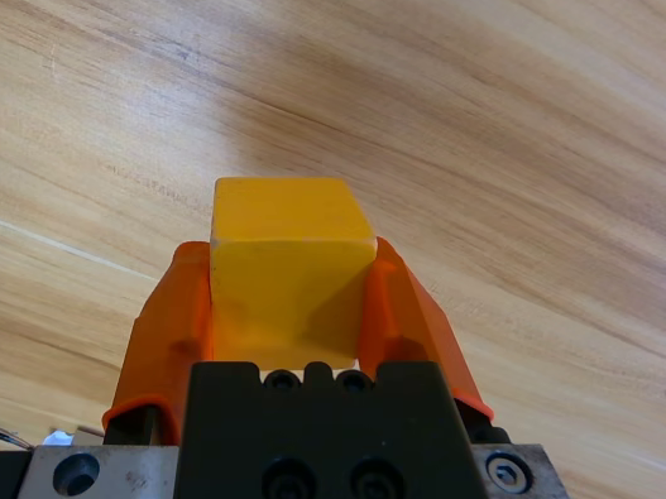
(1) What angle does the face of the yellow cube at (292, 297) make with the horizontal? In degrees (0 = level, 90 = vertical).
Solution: 4 degrees.
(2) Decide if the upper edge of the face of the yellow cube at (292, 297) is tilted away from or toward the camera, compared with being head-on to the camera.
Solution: Toward.
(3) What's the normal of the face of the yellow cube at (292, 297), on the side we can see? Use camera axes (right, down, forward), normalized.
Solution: [0.17, 0.53, -0.83]
